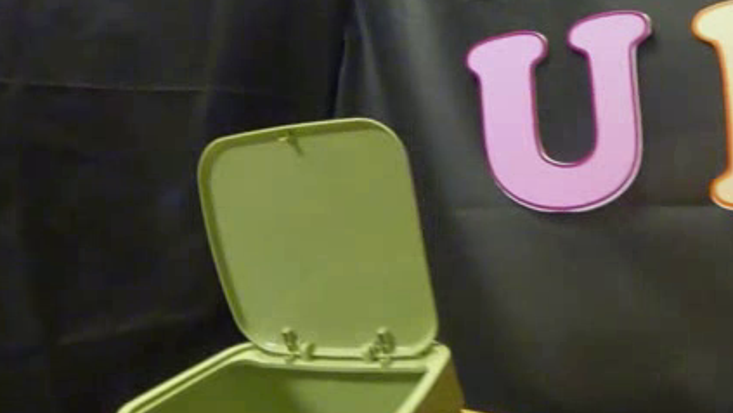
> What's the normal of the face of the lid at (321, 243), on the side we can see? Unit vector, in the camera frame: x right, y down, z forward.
(-0.37, 0.23, -0.90)
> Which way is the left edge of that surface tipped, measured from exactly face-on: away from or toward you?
away
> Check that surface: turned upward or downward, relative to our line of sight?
down
